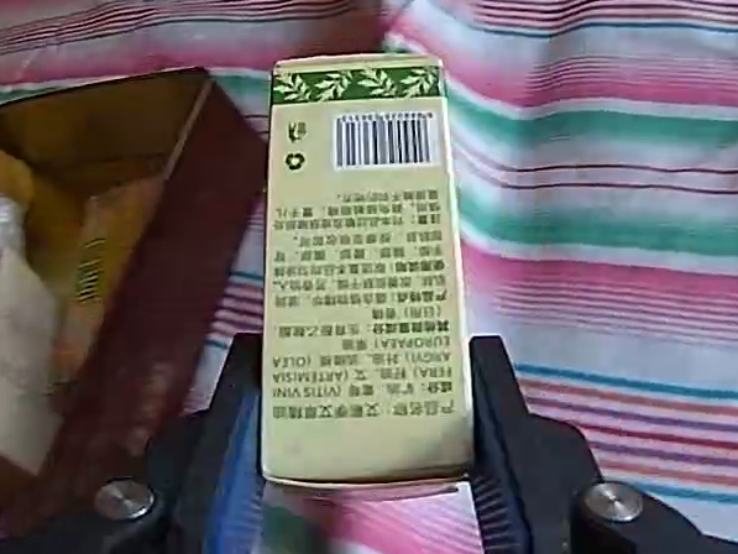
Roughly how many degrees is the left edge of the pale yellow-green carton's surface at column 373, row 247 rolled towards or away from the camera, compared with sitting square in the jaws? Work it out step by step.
Normal (right, down, forward): x=-0.03, y=-0.33, z=-0.94
Line between the fingertips: x=1.00, y=0.00, z=0.01
Result: away by 2 degrees
